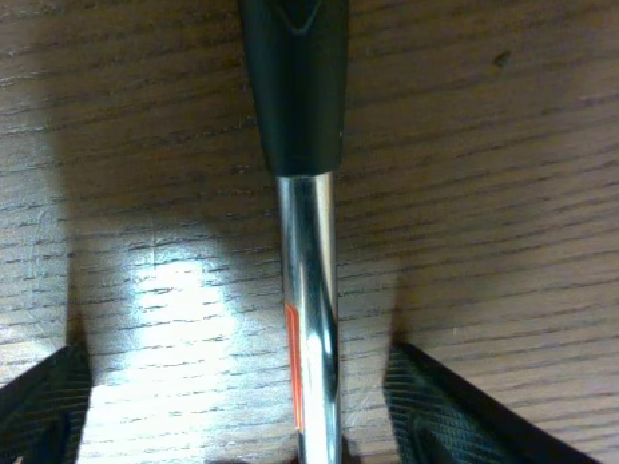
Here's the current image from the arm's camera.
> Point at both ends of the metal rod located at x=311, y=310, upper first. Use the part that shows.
x=302, y=175 and x=319, y=463
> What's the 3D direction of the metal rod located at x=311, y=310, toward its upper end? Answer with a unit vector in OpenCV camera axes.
(-0.05, -0.89, -0.45)
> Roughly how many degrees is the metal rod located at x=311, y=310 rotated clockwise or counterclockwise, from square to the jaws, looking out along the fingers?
Counterclockwise by 7 deg
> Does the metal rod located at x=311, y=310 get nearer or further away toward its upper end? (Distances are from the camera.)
Nearer
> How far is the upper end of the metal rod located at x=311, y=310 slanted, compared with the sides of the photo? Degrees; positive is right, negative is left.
-3
